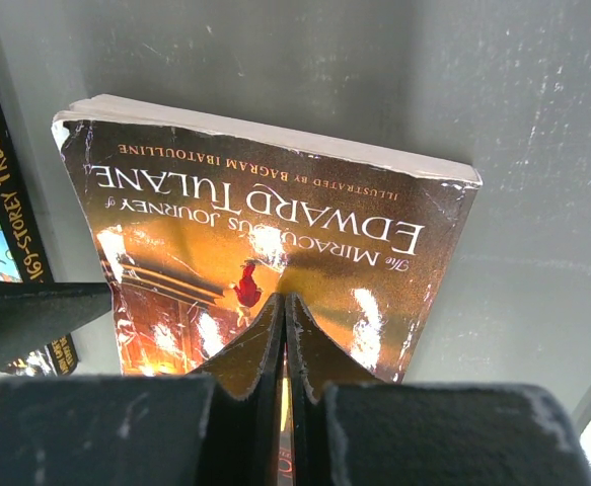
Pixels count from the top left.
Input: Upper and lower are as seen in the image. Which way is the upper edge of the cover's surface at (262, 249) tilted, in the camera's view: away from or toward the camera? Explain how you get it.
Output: Normal (right, down, forward): x=-0.23, y=0.54, z=-0.81
Result: toward
